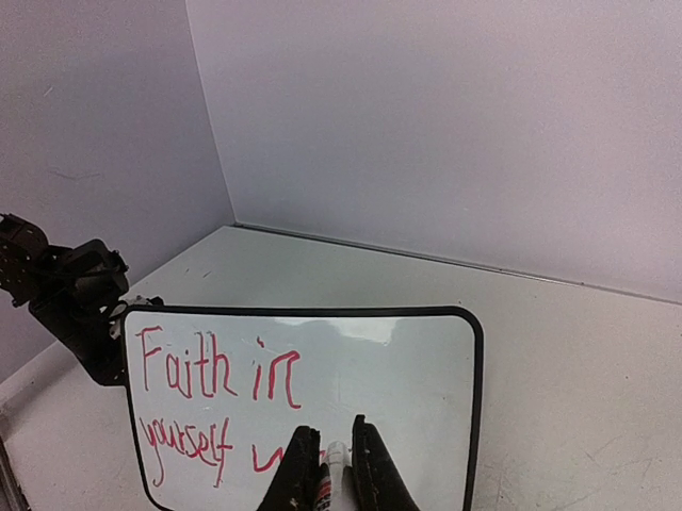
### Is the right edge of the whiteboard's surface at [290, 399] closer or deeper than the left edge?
Closer

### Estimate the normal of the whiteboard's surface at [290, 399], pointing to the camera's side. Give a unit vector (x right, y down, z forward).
[-0.22, 0.01, -0.97]

